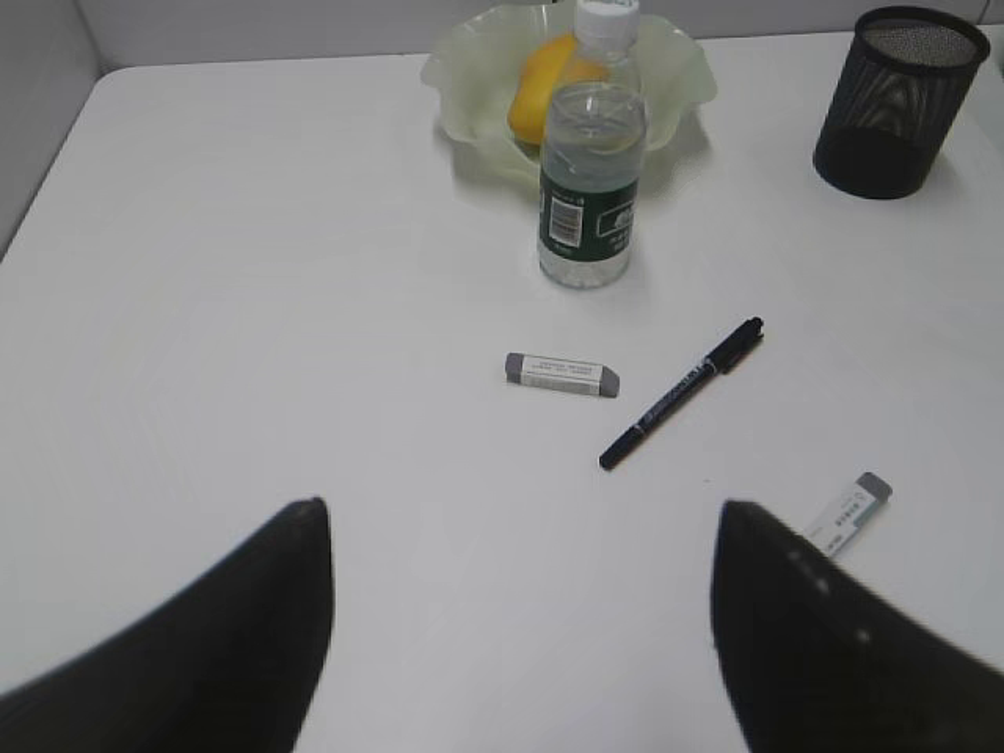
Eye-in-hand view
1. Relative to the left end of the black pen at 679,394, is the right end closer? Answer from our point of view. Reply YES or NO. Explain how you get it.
Ends: right 762,321; left 600,465
Axis, left to right (right, down, forward): x=0.73, y=-0.55, z=0.39
Result: NO
